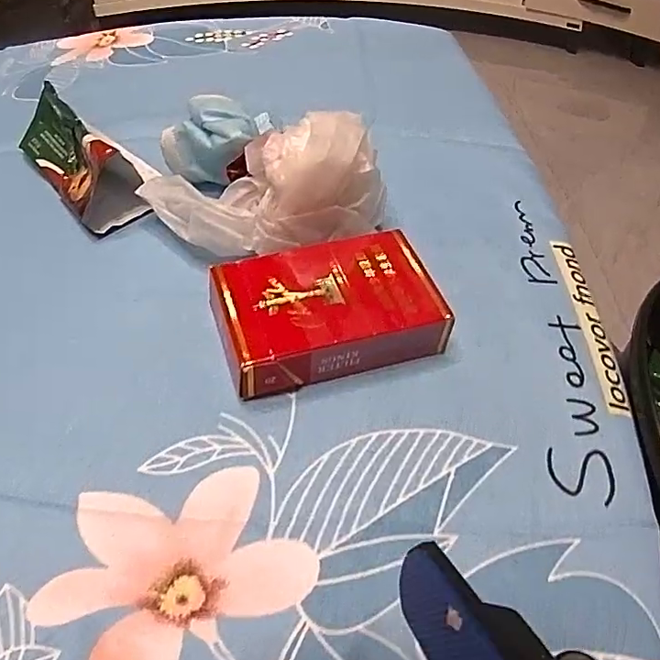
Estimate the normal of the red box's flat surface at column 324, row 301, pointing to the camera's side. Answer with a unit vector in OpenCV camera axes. [0.06, -0.64, -0.76]
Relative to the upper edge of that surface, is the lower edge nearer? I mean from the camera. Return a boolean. True
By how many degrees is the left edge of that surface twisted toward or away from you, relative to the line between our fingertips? 9° away
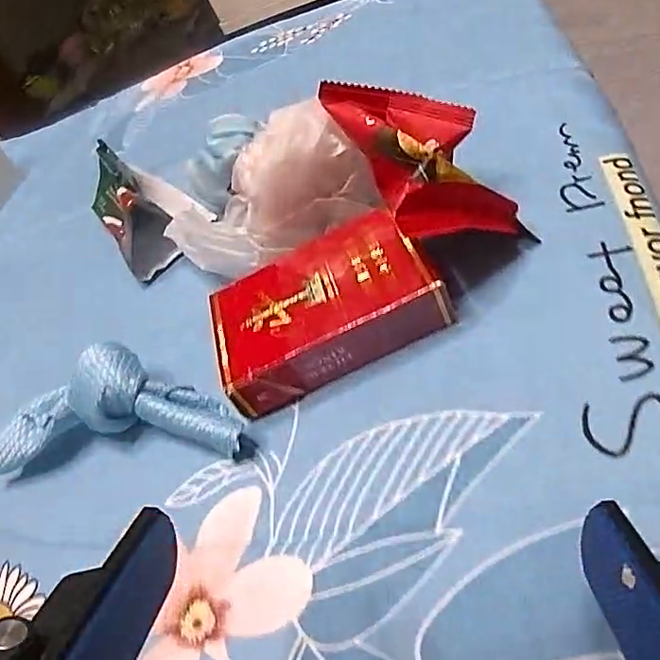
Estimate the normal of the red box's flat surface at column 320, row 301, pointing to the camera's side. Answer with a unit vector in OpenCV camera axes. [-0.39, -0.58, -0.72]
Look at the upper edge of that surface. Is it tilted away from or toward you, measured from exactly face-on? Away
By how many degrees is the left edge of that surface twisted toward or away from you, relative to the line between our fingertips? 19° away
